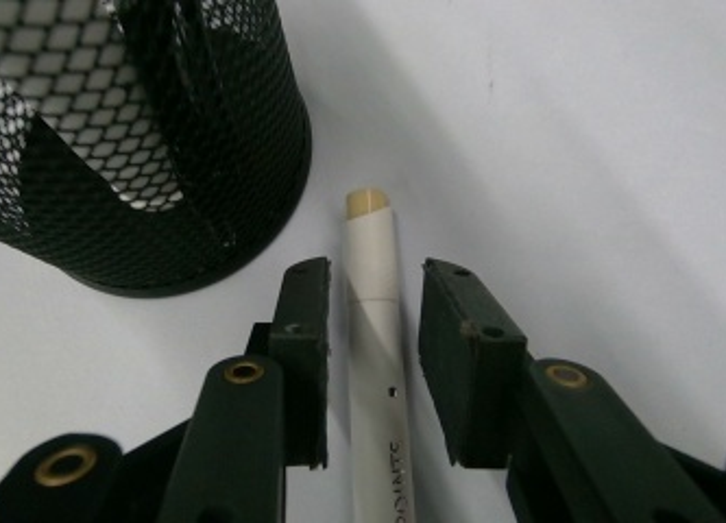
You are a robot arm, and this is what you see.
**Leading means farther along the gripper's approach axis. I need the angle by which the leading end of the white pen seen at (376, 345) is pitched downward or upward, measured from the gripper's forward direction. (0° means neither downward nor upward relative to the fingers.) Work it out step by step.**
Ends: upper (369, 188); lower (382, 522)
Axis, lower to upper (right, down, forward): (-0.03, -0.95, 0.30)
Fingers: (-0.07, -0.31, 0.95)
Result: Upward by 55°.

